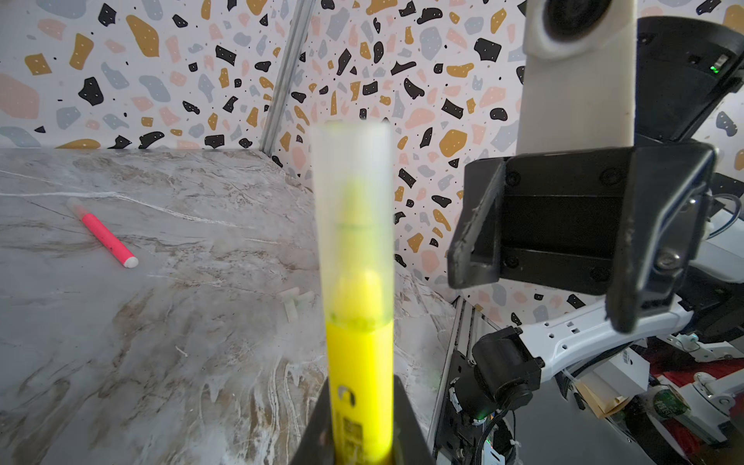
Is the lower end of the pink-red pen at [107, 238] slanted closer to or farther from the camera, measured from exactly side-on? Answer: Closer to the camera.
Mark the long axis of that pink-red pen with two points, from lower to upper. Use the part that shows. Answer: [135, 267] and [75, 206]
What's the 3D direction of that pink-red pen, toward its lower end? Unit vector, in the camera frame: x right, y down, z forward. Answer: (0.79, 0.59, -0.18)
